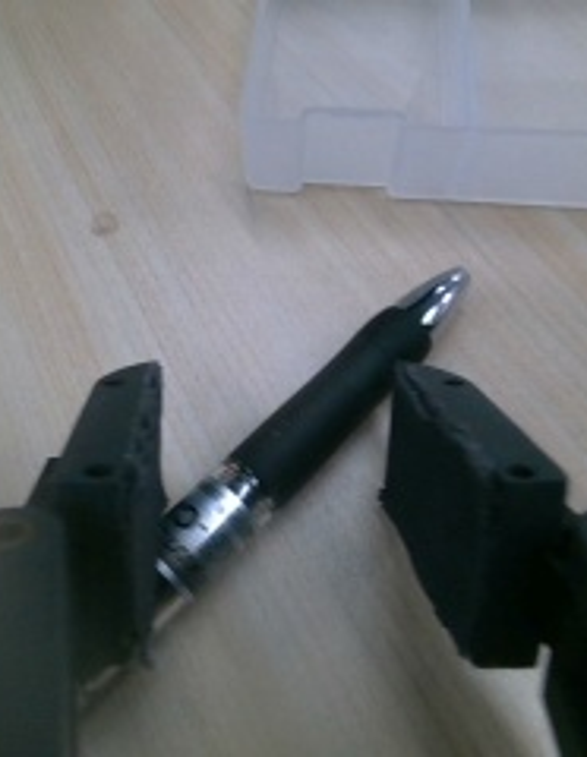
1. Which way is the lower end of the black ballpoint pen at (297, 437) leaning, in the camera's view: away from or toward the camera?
Toward.
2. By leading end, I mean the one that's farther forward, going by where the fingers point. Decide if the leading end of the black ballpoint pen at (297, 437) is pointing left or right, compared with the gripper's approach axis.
Right.
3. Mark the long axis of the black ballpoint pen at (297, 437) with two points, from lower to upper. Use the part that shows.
(132, 603) and (464, 269)
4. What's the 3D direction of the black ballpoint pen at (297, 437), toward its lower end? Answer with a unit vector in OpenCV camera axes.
x=-0.66, y=0.64, z=-0.39
